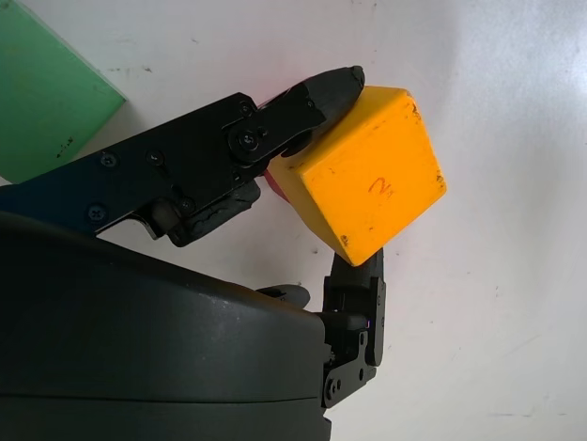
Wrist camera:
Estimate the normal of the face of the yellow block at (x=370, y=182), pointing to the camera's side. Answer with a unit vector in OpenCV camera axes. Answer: (0.40, 0.35, -0.85)
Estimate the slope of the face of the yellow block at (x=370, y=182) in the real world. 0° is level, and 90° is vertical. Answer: 1 deg.
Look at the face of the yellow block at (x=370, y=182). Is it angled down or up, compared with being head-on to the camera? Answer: Down.
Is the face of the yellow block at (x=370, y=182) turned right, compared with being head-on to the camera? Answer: Yes.
